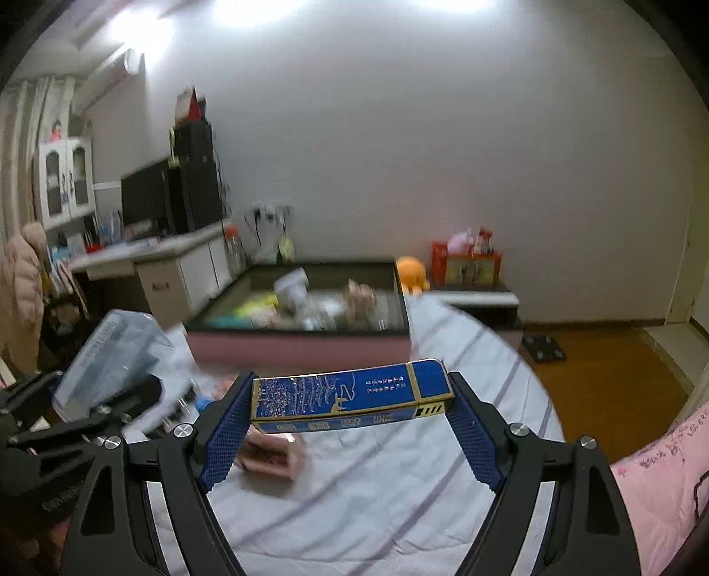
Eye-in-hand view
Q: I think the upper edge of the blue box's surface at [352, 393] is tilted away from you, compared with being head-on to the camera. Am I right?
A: Yes
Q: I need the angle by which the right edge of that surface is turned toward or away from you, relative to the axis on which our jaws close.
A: 2 degrees toward me
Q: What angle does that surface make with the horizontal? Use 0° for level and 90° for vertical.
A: 19 degrees
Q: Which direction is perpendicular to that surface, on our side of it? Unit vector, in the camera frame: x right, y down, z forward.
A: (-0.01, -0.72, -0.69)
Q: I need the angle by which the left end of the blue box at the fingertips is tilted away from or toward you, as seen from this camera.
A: 2 degrees toward me
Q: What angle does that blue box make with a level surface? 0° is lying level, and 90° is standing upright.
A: 1 degree
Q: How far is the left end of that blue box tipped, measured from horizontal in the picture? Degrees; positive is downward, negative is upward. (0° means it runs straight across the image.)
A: 6
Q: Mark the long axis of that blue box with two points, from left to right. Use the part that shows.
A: [248, 406] and [452, 385]
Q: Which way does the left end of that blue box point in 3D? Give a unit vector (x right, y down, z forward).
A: (-0.99, 0.08, -0.09)
